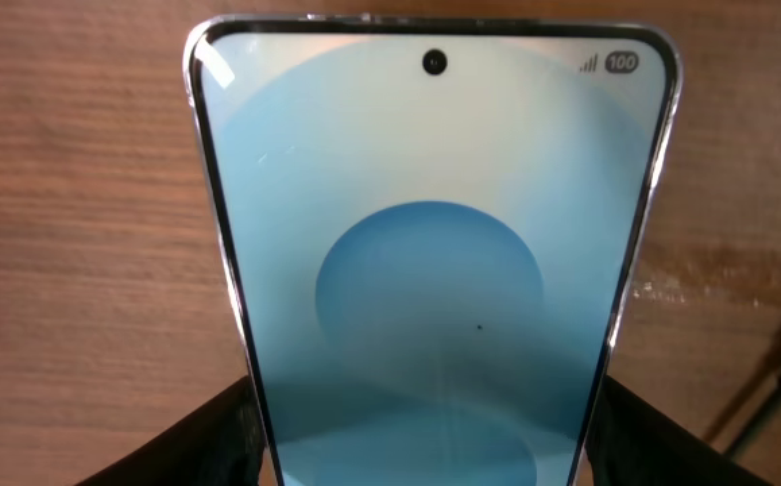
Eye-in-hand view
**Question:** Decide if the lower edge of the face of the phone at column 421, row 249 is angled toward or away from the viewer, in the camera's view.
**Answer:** Away.

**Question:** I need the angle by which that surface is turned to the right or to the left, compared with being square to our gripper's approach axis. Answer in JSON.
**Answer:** {"direction": "none", "degrees": 0}

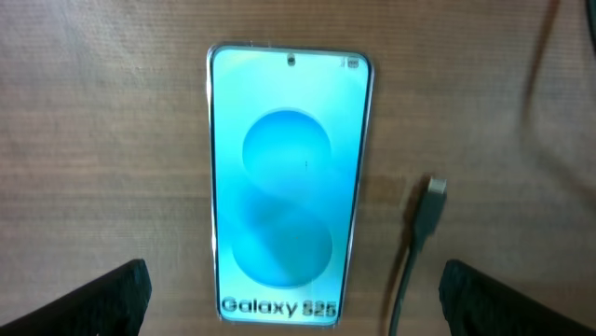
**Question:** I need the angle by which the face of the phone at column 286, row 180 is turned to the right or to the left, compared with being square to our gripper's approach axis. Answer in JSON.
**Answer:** {"direction": "none", "degrees": 0}

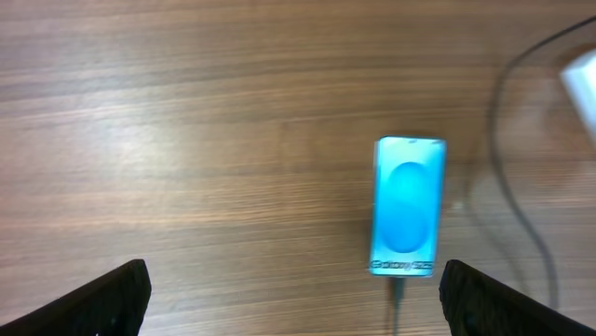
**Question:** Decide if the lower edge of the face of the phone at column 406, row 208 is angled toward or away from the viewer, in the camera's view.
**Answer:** Away.

